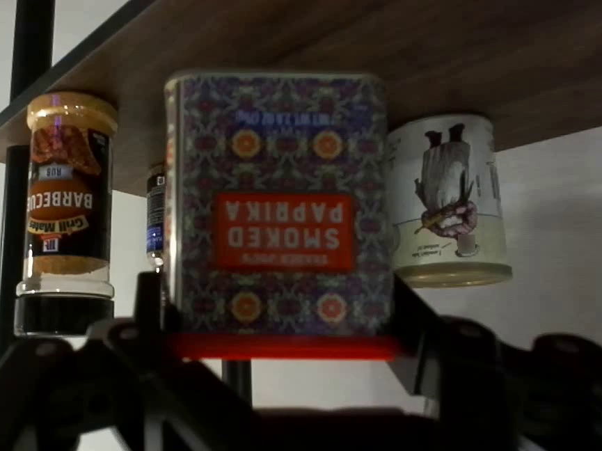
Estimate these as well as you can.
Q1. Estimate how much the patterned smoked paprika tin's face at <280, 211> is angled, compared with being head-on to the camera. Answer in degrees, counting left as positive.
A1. -13

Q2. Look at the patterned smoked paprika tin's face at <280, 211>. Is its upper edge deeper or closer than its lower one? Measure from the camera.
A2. deeper

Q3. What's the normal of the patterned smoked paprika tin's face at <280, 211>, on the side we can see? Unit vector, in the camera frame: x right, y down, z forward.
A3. (0.25, -0.15, -0.96)

